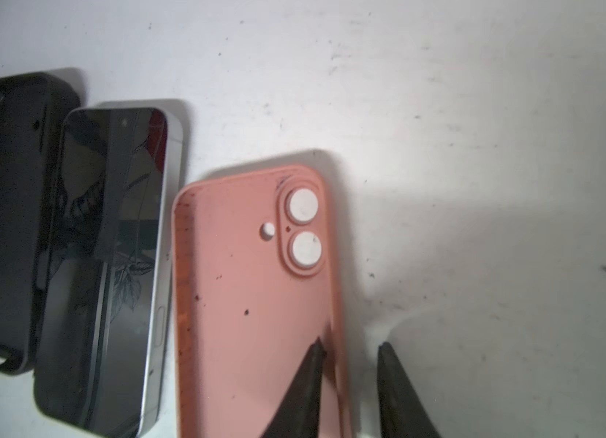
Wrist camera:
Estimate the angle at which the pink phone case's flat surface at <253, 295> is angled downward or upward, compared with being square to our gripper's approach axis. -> up by 31 deg
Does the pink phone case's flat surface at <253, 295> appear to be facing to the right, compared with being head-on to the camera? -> no
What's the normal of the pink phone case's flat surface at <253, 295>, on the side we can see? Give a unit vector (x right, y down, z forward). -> (-0.40, -0.05, -0.92)
